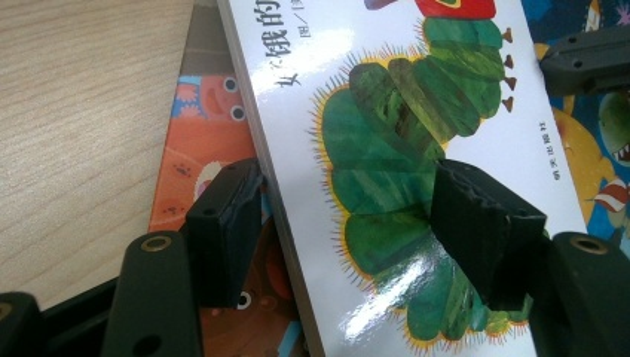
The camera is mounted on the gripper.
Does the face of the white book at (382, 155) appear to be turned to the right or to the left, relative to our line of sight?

right

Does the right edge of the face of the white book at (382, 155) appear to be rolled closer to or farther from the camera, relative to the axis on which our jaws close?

farther

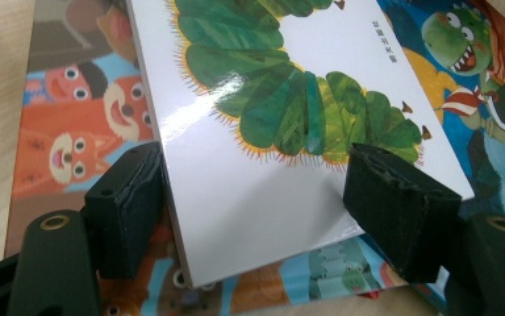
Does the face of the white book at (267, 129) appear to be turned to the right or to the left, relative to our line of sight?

right

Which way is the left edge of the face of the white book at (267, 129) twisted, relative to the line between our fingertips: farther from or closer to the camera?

closer

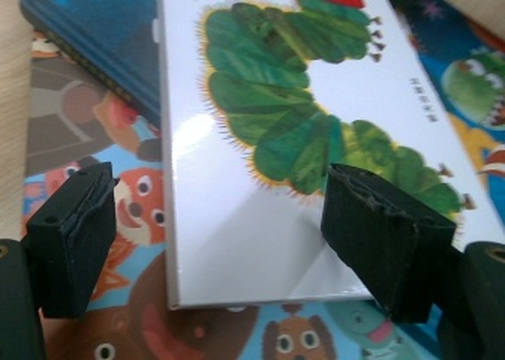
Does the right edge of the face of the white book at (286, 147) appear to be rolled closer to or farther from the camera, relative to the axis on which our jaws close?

farther

